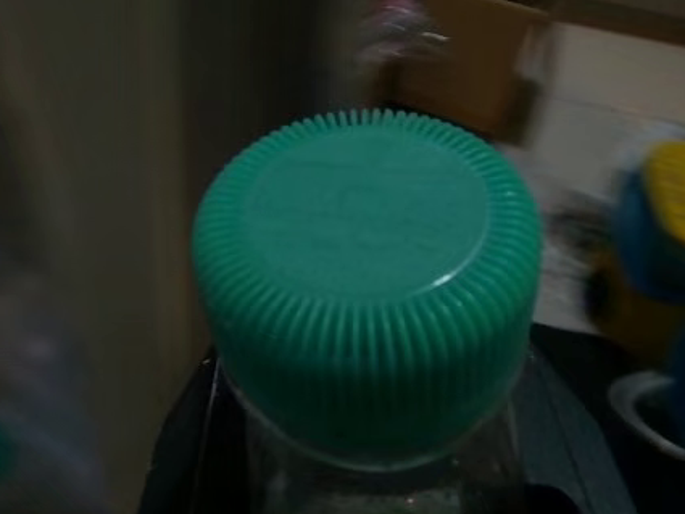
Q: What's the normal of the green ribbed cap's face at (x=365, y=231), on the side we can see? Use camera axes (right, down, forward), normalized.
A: [-0.02, -0.60, -0.80]
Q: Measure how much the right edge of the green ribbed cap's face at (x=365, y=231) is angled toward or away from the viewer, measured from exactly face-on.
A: 0°
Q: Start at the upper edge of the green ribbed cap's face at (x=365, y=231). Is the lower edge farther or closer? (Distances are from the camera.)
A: Closer
